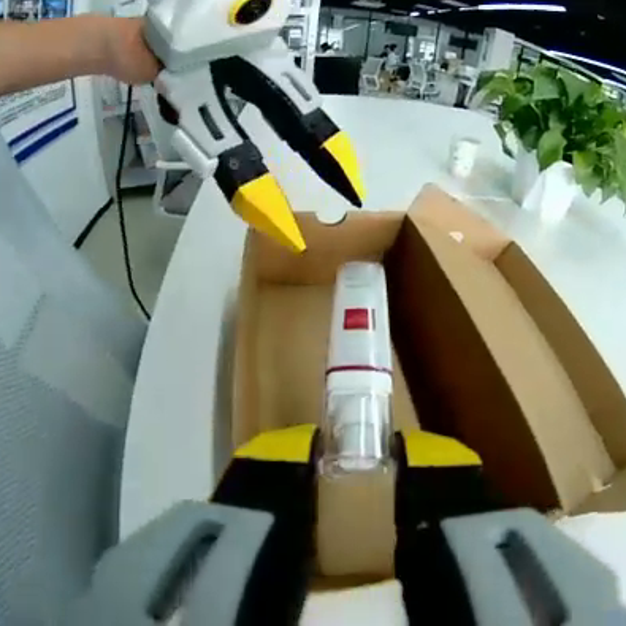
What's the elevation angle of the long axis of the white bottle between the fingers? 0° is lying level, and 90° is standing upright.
2°
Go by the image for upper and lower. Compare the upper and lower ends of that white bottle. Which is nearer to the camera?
the lower end
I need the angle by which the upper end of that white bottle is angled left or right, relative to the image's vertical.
1° right
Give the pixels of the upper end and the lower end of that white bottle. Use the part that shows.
<361, 262> and <358, 476>
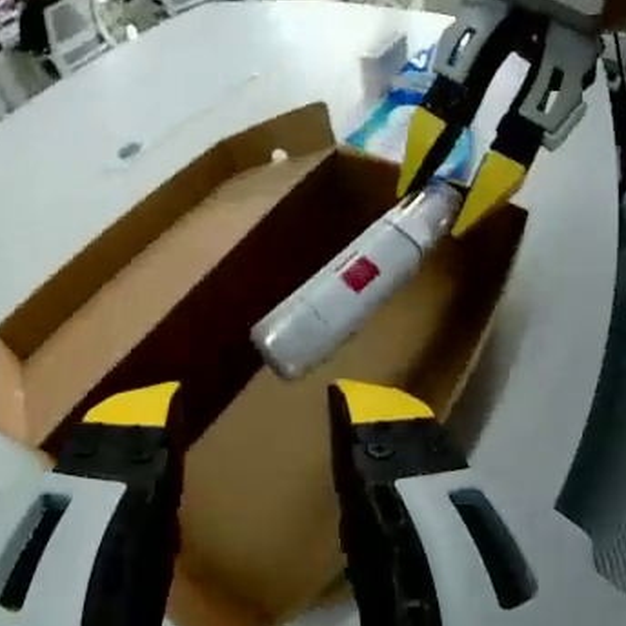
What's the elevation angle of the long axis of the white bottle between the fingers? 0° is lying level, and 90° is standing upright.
2°
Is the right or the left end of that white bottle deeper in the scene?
the right end
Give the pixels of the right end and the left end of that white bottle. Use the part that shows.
<451, 185> and <268, 363>
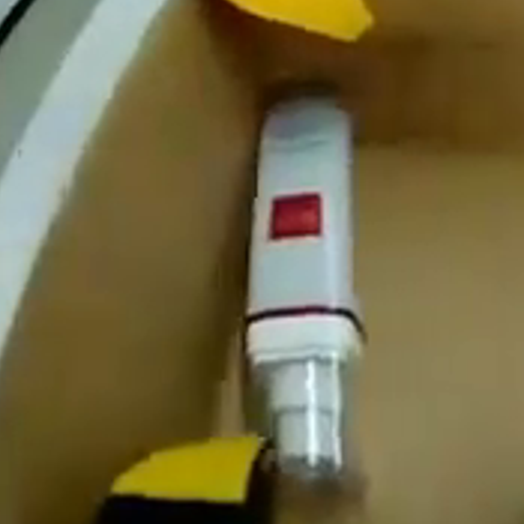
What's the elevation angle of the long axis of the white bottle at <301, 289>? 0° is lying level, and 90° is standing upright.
3°
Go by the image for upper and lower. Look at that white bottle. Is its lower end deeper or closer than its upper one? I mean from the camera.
closer
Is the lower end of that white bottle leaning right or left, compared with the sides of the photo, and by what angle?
1° left
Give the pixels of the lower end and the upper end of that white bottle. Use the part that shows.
<304, 480> and <307, 96>
